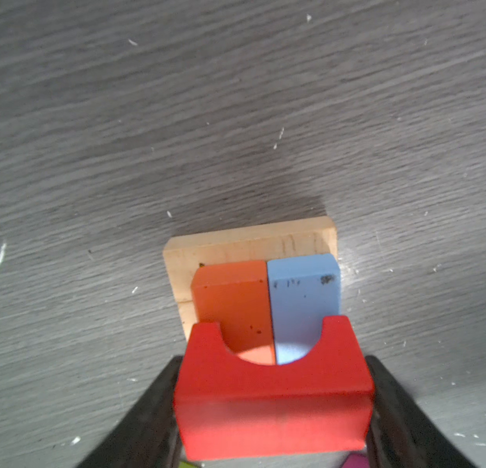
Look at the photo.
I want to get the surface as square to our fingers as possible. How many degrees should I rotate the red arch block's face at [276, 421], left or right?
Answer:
turn it left by 1 degree
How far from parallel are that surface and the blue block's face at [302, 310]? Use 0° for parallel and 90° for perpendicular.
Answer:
4 degrees
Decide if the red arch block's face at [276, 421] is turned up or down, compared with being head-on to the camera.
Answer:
down
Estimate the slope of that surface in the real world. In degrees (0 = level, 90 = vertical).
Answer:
3 degrees
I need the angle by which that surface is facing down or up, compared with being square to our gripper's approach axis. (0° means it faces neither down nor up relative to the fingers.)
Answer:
up by 5 degrees
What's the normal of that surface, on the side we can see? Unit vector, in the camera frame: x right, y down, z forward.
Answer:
(-0.06, 0.40, -0.91)
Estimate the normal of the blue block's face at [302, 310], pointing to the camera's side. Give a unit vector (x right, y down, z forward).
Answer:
(-0.04, 0.34, -0.94)
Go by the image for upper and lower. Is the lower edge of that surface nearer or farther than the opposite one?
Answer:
farther
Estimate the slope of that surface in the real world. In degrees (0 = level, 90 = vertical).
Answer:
3 degrees
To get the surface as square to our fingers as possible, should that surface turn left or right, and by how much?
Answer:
turn it left by 3 degrees
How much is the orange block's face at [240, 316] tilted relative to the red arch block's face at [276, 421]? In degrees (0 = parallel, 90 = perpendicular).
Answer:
4 degrees
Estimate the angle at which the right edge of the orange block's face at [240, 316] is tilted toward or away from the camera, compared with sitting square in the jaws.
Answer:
away from the camera by 4 degrees
